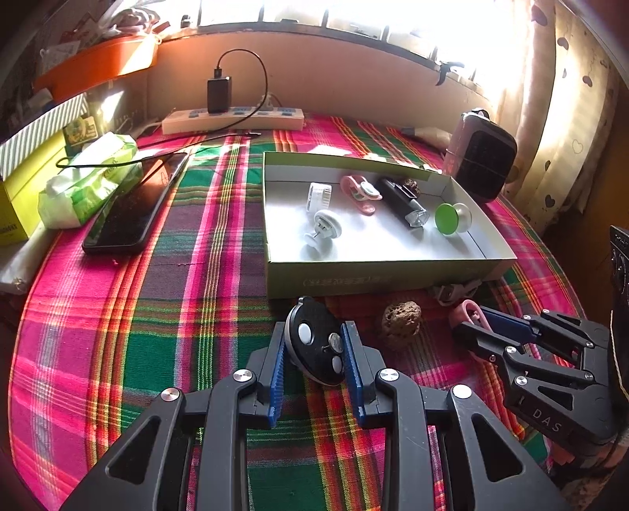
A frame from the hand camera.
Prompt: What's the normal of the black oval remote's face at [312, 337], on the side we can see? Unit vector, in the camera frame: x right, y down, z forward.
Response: [0.65, -0.51, -0.57]

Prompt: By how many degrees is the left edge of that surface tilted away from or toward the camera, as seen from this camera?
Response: Toward the camera by 42°

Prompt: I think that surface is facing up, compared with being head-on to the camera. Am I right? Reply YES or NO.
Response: YES

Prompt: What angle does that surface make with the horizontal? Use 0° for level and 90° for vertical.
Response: 31°

